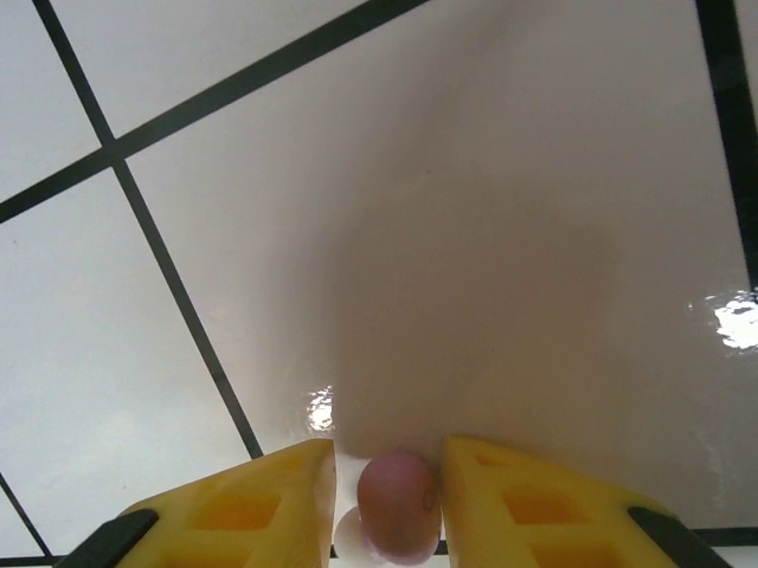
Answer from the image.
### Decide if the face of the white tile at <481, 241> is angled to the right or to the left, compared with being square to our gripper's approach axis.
To the left.

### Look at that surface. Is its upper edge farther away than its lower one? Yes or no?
No.

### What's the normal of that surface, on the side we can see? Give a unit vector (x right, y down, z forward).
x=-0.30, y=0.31, z=-0.90

